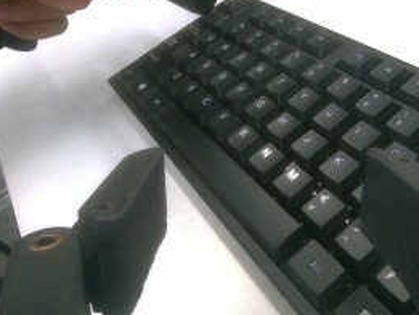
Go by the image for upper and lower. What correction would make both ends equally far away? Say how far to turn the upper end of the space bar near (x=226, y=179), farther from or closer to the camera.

turn it closer to the camera by 41°

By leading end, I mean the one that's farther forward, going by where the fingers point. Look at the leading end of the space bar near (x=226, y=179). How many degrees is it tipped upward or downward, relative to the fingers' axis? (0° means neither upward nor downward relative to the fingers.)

upward by 21°

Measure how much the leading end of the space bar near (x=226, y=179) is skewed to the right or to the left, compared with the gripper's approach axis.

to the left by 35°

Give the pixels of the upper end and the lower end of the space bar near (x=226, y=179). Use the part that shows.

(x=162, y=110) and (x=292, y=249)

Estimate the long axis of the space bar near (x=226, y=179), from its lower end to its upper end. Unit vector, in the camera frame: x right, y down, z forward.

x=-0.51, y=-0.54, z=0.67

